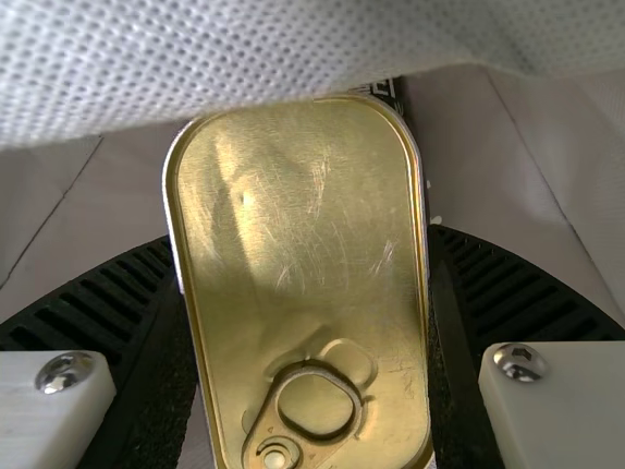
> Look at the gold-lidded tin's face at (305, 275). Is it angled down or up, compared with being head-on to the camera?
Down.
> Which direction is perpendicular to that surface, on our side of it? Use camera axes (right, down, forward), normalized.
(0.03, 0.14, -0.99)
